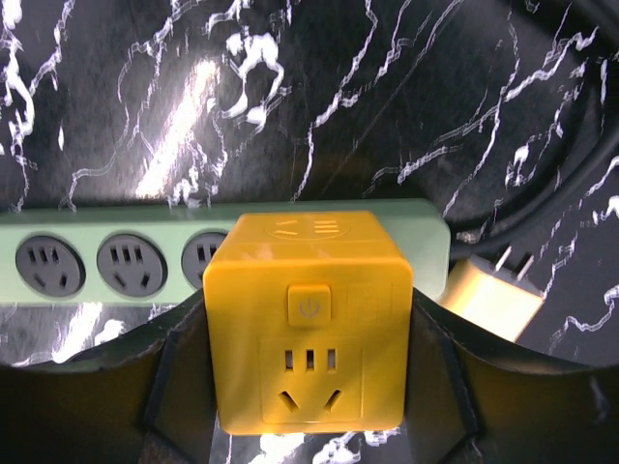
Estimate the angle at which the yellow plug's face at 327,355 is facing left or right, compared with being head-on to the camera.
3° right.
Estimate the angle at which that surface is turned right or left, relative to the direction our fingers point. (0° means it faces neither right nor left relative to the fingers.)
2° right.
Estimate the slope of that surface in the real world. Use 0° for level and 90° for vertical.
11°.
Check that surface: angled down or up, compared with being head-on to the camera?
Down.
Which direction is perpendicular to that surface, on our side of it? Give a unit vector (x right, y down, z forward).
x=0.01, y=0.18, z=-0.98
